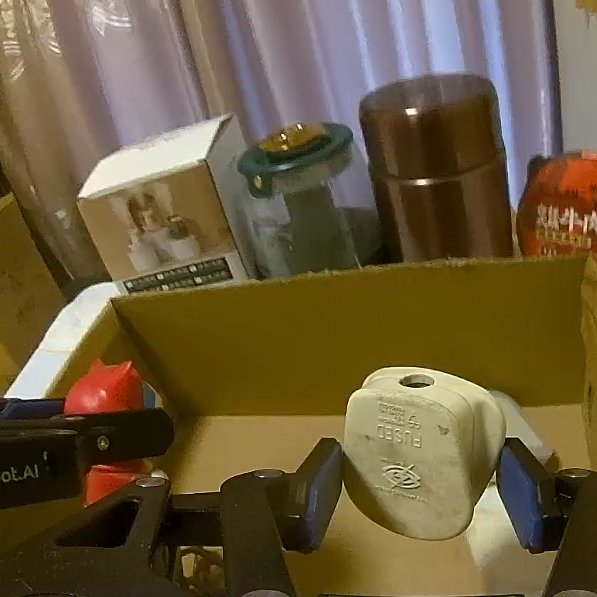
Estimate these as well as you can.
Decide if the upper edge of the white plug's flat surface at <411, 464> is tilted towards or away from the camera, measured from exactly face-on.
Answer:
Towards the camera.
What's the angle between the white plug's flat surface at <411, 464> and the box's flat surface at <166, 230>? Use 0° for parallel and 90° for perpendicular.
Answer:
38 degrees.
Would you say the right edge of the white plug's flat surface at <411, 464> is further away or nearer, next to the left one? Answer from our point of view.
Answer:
Nearer.
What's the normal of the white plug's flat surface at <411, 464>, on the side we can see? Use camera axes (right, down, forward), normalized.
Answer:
[-0.58, 0.18, -0.79]
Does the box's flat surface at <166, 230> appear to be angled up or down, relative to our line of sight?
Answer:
Down.
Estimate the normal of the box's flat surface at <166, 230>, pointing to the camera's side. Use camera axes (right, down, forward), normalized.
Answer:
[-0.06, 0.58, -0.81]
